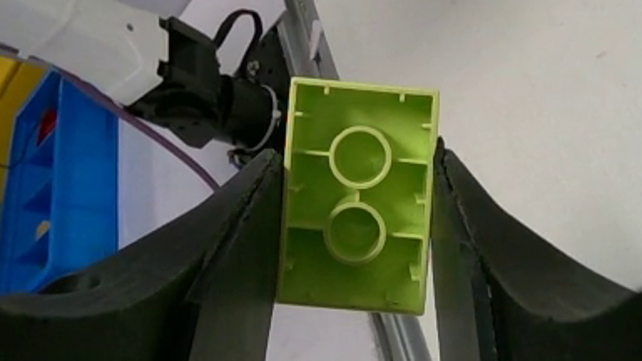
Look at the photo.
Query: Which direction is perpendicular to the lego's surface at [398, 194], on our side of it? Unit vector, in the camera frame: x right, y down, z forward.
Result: x=-0.04, y=0.00, z=-1.00
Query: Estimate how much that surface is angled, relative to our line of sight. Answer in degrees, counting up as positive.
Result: -1
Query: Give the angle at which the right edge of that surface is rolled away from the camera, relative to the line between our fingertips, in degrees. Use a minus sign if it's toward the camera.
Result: 4
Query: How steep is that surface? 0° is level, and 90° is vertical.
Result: 52 degrees
